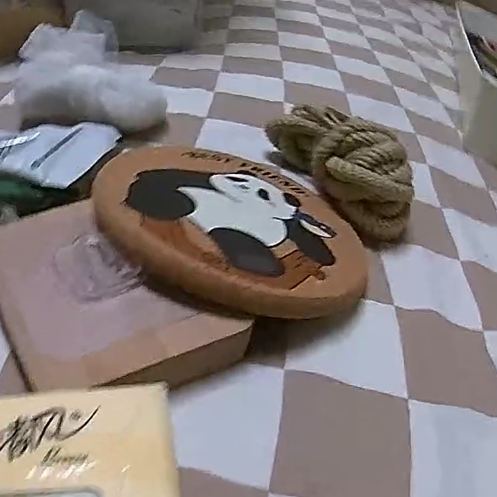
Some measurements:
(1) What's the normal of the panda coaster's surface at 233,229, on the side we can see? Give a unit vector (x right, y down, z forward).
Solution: (0.32, -0.81, -0.48)
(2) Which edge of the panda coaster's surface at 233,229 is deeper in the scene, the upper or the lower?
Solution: Upper.
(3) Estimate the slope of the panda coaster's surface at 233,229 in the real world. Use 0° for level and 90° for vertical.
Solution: 13 degrees.
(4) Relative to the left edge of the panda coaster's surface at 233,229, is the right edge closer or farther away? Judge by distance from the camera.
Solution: Farther away.
